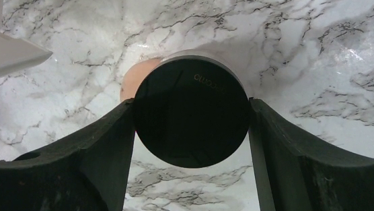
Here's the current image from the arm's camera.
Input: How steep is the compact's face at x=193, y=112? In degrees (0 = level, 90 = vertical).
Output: 12°
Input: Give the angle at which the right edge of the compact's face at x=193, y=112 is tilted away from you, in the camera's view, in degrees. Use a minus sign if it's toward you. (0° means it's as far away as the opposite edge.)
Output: -6
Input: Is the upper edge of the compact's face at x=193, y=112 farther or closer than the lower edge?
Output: Closer
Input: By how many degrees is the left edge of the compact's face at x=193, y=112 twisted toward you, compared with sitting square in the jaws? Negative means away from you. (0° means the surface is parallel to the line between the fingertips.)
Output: -3
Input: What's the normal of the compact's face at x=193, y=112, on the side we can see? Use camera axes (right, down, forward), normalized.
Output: x=-0.13, y=0.33, z=-0.94
